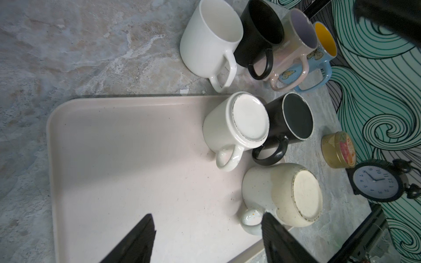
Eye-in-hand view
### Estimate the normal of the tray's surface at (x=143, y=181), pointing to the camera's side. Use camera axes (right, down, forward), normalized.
(0.46, -0.26, -0.85)

